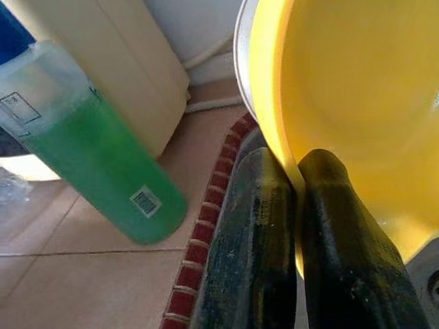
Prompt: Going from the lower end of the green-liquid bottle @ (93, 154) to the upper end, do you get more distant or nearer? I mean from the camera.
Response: nearer

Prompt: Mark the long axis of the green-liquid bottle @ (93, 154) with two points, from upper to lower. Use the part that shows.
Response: (0, 54) and (169, 236)

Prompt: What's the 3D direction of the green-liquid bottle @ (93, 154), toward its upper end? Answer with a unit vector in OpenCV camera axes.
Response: x=-0.46, y=-0.70, z=-0.55

